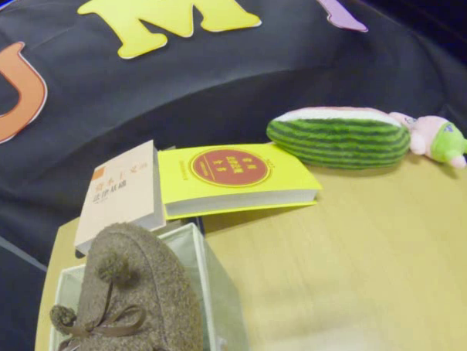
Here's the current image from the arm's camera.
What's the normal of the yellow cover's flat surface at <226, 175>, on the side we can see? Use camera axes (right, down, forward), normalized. x=0.05, y=-0.82, z=-0.56
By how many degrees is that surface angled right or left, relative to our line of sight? Right by 3 deg
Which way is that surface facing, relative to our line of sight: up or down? Up
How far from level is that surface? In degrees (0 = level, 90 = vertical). 22 deg
